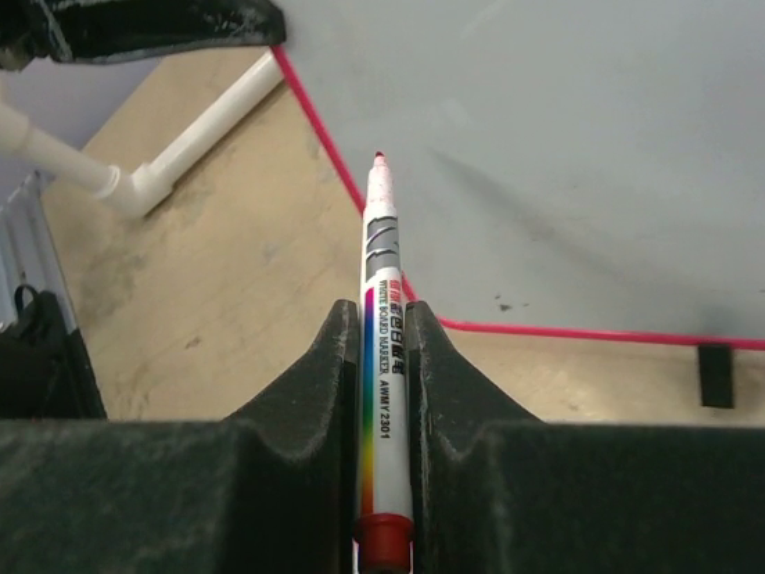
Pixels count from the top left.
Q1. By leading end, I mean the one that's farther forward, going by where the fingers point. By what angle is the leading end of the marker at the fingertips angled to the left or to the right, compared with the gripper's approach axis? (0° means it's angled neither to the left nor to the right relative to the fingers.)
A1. 1° left

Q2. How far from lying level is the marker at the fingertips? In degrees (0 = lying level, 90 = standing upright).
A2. 23°

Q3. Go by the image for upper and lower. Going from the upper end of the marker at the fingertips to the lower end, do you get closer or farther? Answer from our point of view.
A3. closer

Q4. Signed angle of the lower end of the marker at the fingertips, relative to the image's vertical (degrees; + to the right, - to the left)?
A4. 1

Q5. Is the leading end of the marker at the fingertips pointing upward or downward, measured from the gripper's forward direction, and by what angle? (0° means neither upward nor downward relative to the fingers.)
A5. 12° down

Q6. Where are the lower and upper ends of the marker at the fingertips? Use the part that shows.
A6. (384, 573) and (380, 153)

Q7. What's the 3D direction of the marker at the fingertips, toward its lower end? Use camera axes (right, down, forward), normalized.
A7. (0.01, 0.61, -0.79)

